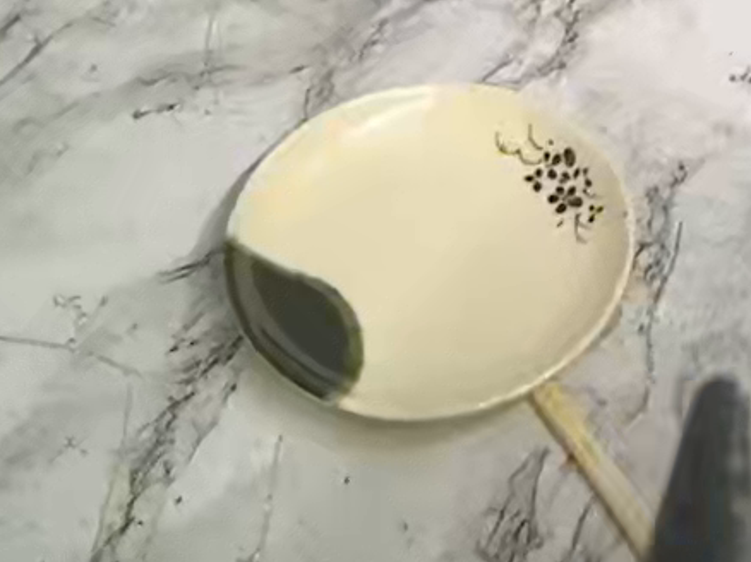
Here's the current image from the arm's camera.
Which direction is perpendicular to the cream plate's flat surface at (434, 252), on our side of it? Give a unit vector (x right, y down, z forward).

(0.05, -0.62, -0.79)

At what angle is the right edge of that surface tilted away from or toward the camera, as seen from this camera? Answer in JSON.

{"direction": "away", "degrees": 6}

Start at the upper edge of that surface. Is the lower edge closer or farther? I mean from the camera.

Closer.

